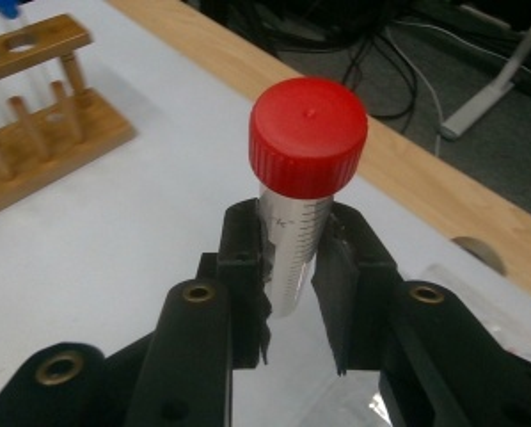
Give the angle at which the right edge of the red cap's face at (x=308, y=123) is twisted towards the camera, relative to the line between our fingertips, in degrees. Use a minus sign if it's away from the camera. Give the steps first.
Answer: Normal (right, down, forward): [-0.16, -0.47, -0.87]
Line between the fingertips: [1.00, 0.01, 0.04]
Result: 11
